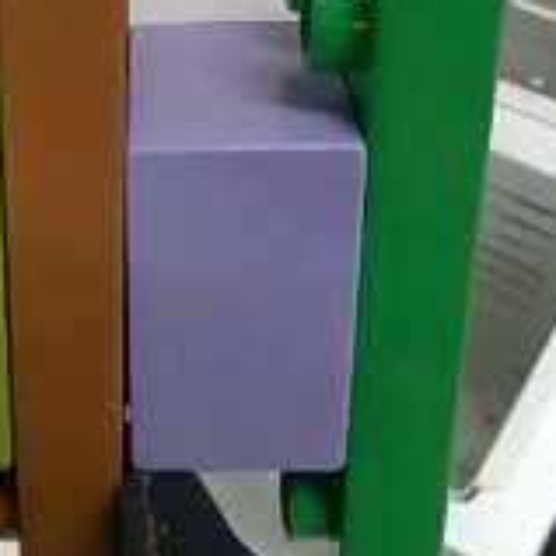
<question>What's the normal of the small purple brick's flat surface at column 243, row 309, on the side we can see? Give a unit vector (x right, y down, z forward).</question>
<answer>x=0.06, y=0.45, z=-0.89</answer>
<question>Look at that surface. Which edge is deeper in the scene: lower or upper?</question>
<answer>Lower</answer>
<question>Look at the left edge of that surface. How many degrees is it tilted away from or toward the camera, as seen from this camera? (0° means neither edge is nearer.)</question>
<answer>Toward by 2°</answer>
